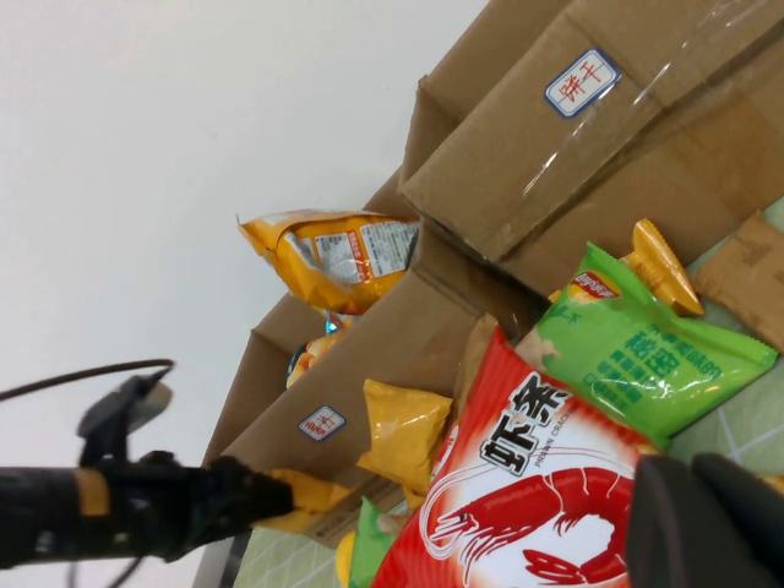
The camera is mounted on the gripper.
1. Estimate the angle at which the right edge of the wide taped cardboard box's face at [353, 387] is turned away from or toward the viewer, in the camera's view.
4° toward
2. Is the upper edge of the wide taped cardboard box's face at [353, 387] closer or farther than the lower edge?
closer
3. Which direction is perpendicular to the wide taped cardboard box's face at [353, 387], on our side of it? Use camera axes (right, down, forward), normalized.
x=-0.01, y=0.56, z=-0.83
